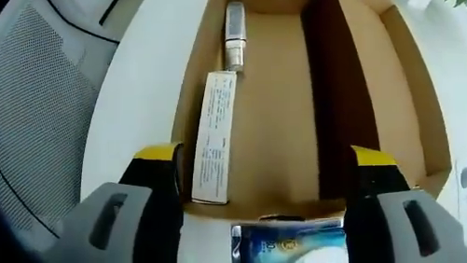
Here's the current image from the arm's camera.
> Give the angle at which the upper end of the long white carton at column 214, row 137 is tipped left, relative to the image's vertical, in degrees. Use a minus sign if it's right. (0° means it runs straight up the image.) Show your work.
Ends: upper column 222, row 70; lower column 209, row 203
Result: -6
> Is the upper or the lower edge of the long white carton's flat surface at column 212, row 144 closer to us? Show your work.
Normal (right, down, forward): x=-0.05, y=-0.25, z=-0.97
Result: The lower edge
